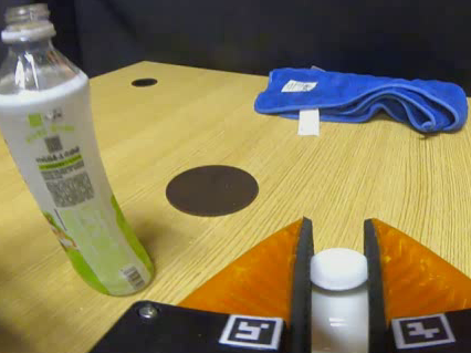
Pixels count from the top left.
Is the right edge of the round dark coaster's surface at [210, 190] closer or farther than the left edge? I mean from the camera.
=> closer
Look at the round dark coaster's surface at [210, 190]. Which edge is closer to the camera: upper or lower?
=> lower
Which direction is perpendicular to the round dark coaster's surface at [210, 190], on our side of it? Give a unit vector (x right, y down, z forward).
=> (-0.10, -0.81, -0.58)
